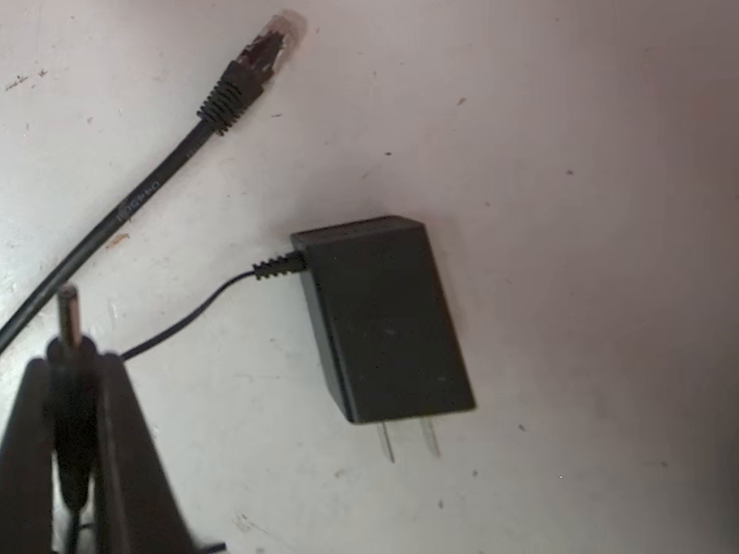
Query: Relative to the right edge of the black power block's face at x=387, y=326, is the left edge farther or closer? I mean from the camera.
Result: closer
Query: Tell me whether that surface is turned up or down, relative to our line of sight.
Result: down
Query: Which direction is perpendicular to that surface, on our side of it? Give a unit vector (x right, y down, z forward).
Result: (0.28, 0.17, -0.95)
